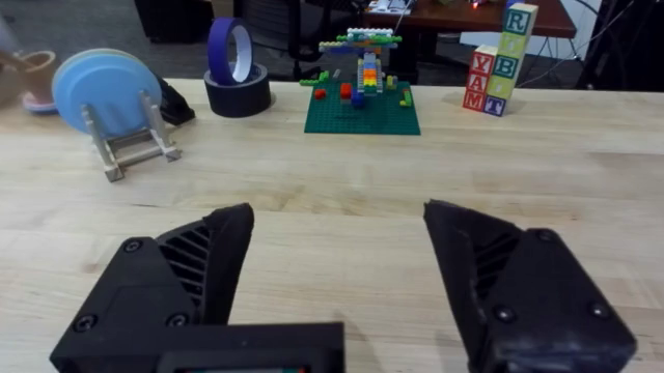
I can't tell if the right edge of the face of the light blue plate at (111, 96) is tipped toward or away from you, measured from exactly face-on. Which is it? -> away from me
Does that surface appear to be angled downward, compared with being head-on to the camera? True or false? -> true
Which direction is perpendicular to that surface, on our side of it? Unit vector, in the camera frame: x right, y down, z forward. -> [0.61, 0.61, -0.51]
